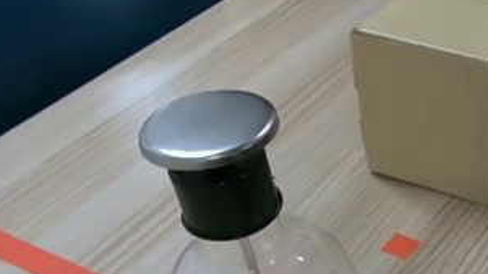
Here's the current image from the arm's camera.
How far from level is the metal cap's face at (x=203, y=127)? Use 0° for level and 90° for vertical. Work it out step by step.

Normal (right, down, forward): (-0.20, -0.83, -0.52)
Up: (-0.25, -0.83, -0.50)
Result: 3°

